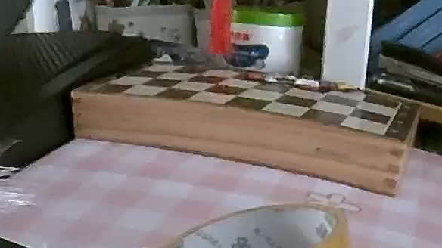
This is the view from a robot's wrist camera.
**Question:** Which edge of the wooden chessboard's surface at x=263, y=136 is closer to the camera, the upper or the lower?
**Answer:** Upper.

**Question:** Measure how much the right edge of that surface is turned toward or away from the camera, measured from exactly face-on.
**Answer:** 18° toward.

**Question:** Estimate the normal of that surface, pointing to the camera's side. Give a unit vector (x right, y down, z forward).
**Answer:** [-0.37, 0.15, -0.92]

